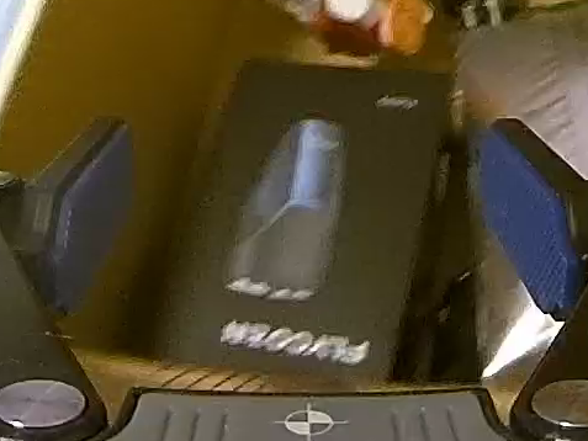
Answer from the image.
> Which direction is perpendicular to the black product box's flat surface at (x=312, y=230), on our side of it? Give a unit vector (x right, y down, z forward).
x=-0.19, y=-0.50, z=-0.85
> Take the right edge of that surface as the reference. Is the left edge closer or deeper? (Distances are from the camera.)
Deeper.
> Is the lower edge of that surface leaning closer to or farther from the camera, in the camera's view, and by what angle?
30 deg closer to the camera.
